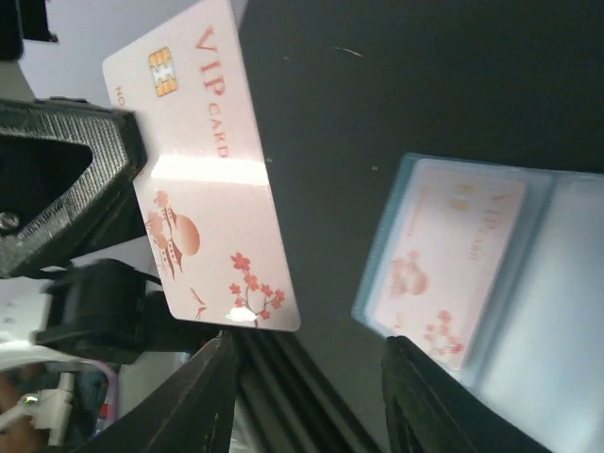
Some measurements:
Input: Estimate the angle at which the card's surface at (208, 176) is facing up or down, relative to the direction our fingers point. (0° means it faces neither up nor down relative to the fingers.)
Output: Up by 9 degrees.
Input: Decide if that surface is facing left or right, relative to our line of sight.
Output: Left.
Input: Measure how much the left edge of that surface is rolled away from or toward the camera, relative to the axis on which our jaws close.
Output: Away from the camera by 30 degrees.
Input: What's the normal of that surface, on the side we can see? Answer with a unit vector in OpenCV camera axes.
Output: [-0.52, 0.25, -0.82]
